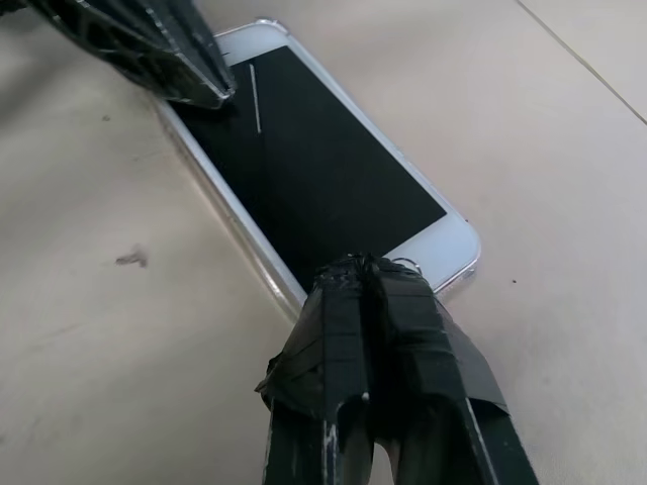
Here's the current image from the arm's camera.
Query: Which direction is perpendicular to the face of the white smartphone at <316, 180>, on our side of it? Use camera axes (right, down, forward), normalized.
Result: [0.12, -0.41, -0.91]
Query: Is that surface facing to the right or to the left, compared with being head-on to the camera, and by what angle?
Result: 7° right
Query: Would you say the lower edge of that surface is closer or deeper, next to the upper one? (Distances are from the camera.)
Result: closer
